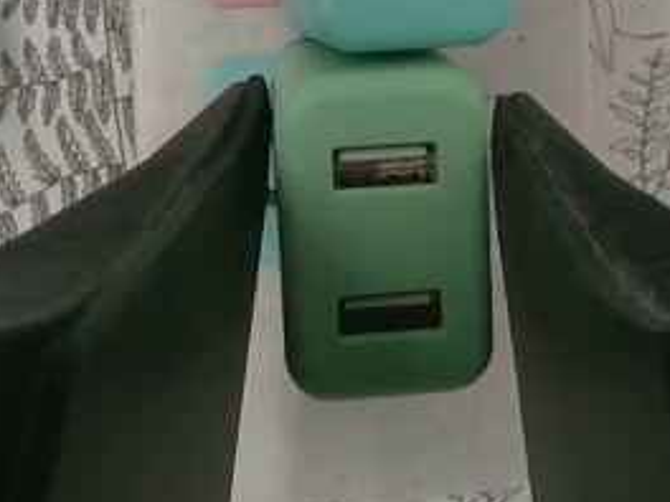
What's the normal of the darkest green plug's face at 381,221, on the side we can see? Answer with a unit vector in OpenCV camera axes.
(0.08, 0.29, -0.95)

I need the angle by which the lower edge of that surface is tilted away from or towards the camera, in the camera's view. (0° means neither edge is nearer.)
away from the camera by 15 degrees

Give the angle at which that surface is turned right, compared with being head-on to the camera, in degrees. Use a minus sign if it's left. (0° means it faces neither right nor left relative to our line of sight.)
7

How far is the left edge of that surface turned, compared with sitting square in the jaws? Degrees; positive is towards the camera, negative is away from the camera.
8

